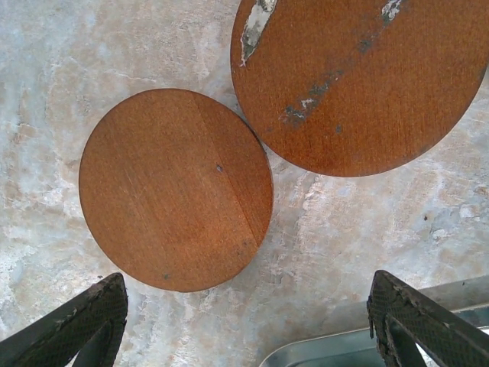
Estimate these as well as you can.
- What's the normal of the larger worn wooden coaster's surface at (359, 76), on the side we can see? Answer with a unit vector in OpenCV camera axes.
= x=-0.16, y=0.25, z=-0.96
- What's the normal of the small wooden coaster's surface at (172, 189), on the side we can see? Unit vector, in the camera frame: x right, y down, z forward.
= x=-0.16, y=0.16, z=-0.98
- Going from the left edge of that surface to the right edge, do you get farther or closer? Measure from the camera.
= Closer
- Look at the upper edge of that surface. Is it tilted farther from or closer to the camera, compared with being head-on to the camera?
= Closer to the camera
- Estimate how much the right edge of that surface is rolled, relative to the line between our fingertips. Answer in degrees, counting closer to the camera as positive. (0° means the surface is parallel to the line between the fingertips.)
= 9
